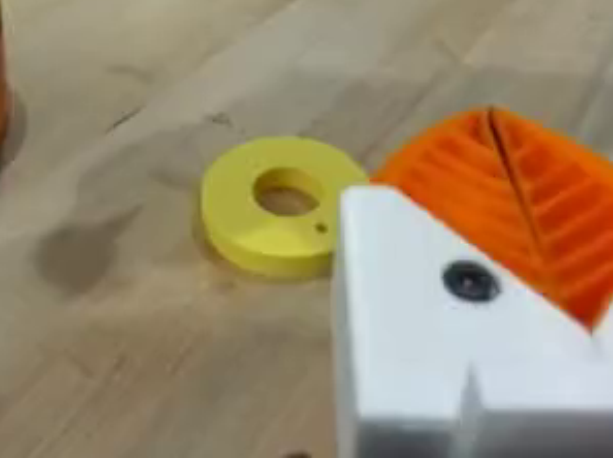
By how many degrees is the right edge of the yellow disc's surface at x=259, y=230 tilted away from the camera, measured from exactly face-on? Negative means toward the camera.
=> 0
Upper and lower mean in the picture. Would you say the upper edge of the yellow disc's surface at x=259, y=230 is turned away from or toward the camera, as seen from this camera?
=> Away from the camera.
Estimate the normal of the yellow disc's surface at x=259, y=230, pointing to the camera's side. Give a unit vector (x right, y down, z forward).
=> x=0.04, y=-0.68, z=-0.73
